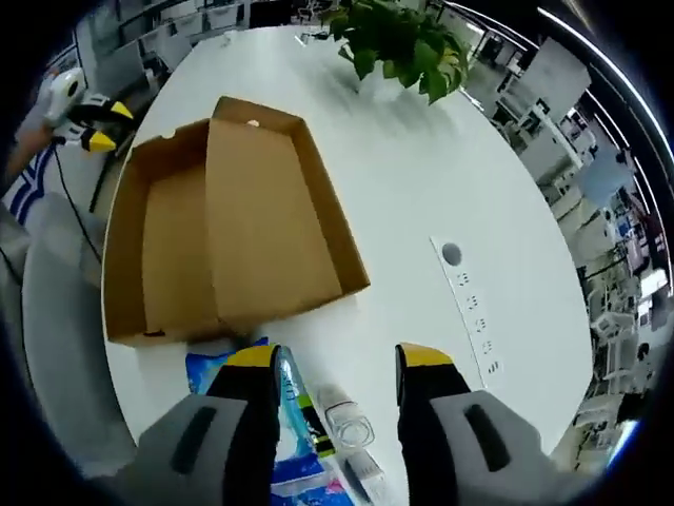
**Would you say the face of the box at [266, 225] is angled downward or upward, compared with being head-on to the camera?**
Up

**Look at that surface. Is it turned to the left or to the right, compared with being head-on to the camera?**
Right

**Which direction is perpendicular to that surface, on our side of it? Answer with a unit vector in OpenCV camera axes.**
x=0.61, y=-0.44, z=-0.66

